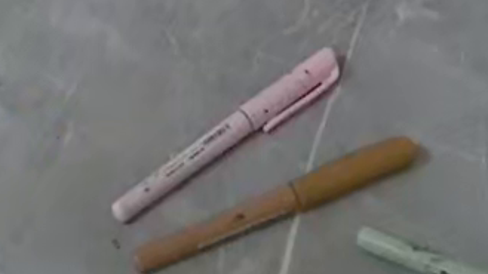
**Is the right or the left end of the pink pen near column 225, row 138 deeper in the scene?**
The right end.

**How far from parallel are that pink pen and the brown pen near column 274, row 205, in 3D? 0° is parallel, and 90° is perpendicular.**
14°.

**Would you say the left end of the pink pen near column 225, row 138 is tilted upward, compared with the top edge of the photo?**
No.

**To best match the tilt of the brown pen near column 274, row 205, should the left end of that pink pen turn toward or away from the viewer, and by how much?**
Turn it 9° away from the viewer.

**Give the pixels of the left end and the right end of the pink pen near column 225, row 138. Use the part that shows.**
column 113, row 215 and column 340, row 59

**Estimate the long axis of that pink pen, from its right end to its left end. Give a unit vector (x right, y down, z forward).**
(-0.79, 0.53, -0.31)

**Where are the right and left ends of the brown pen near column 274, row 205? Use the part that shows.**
column 419, row 143 and column 135, row 263

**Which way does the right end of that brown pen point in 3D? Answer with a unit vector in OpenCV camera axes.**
(0.91, -0.38, 0.15)

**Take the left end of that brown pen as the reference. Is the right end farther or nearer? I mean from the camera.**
Farther.

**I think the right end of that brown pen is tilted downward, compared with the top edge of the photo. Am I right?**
No.

